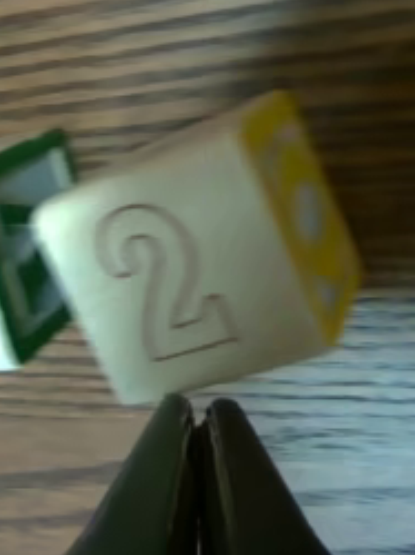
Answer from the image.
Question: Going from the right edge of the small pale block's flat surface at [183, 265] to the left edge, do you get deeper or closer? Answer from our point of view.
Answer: Deeper

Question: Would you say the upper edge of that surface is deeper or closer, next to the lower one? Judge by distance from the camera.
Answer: Closer

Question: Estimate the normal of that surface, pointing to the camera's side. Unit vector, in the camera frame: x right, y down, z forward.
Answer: [-0.15, 0.35, -0.92]

